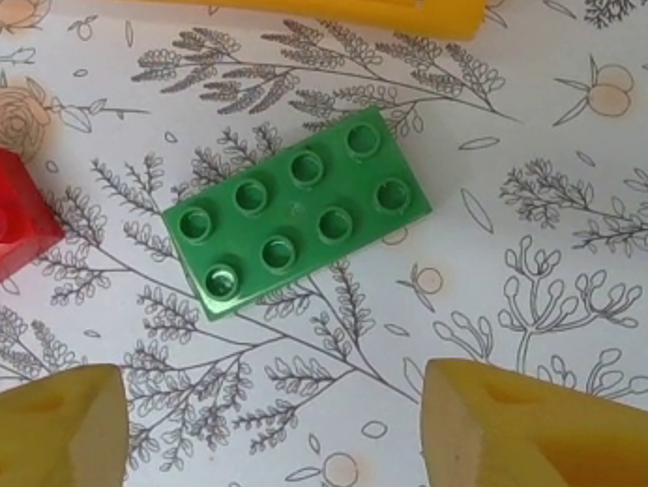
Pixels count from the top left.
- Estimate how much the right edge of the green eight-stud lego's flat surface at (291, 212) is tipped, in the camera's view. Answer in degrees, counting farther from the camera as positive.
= -6
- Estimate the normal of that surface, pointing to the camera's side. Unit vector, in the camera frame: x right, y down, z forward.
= [-0.05, -0.05, -1.00]
